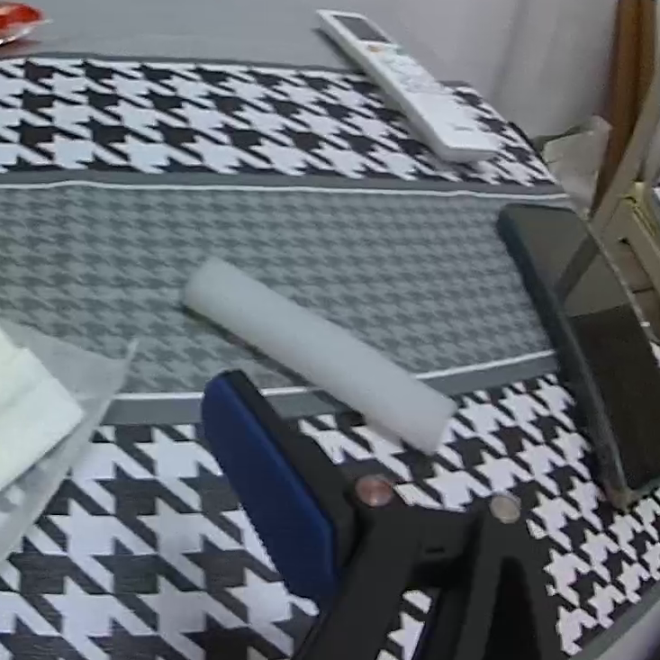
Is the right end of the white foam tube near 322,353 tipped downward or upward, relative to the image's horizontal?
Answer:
Down
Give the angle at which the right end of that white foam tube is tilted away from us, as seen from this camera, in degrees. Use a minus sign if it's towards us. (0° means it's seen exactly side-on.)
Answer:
2
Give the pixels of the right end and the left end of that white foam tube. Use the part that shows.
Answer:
447,431 and 192,276
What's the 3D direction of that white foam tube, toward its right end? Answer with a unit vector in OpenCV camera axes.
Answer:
x=0.87, y=0.49, z=0.03
